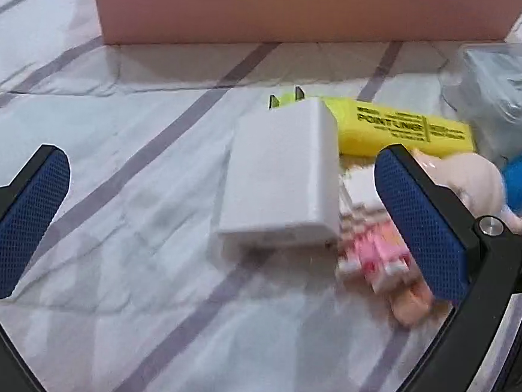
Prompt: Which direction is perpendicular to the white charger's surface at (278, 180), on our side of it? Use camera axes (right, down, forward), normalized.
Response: [-0.51, -0.35, -0.78]

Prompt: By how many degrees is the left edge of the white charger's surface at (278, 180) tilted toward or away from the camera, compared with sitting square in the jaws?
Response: 37 degrees away from the camera

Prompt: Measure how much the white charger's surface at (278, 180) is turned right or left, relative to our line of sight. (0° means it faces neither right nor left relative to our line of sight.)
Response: 31 degrees left

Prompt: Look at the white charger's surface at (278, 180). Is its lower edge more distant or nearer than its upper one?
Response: nearer

